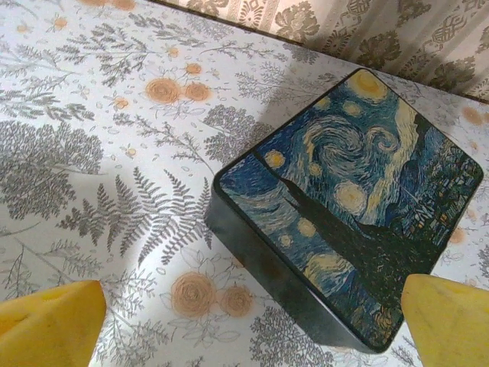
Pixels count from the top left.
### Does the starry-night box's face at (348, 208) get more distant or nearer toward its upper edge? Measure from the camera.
More distant.

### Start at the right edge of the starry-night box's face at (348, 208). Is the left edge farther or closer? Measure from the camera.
Closer.

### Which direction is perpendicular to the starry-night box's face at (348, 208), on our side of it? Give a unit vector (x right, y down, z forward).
x=0.23, y=-0.42, z=-0.88

